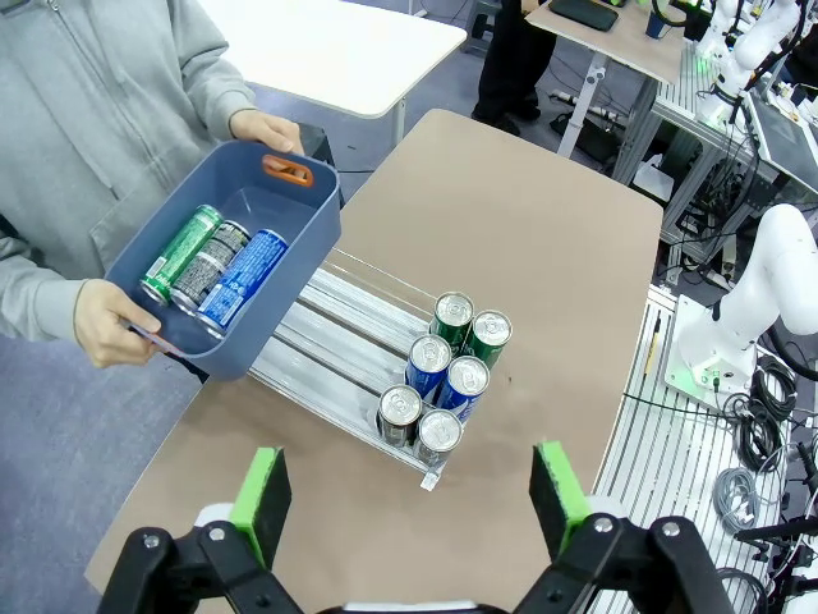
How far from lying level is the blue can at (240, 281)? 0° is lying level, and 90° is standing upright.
3 degrees
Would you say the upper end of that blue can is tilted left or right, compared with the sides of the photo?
Right
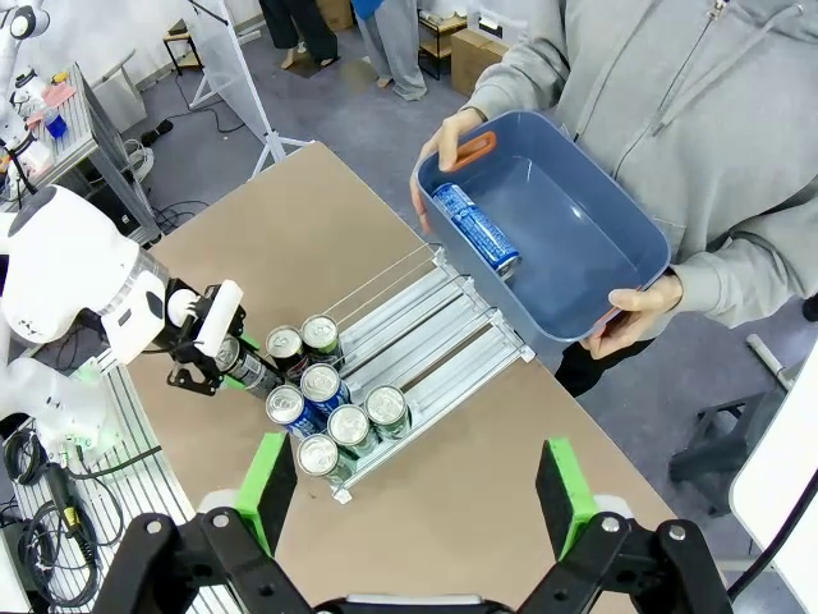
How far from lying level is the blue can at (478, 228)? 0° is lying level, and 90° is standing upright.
3 degrees
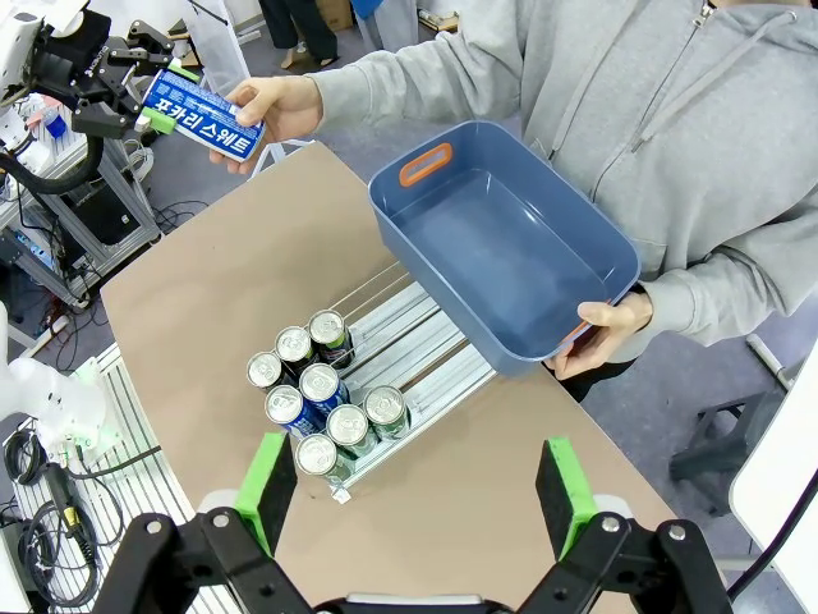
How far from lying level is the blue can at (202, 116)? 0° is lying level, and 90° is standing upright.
55 degrees
